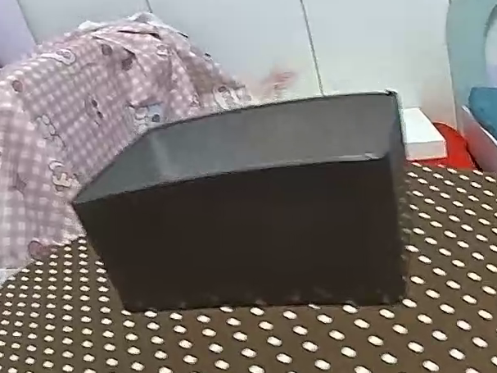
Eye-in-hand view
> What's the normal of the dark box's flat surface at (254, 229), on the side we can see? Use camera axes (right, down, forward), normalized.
(-0.27, 0.46, -0.85)
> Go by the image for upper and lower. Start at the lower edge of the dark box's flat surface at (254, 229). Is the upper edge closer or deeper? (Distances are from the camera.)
Closer.
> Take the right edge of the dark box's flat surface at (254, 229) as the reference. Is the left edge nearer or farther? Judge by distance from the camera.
Farther.
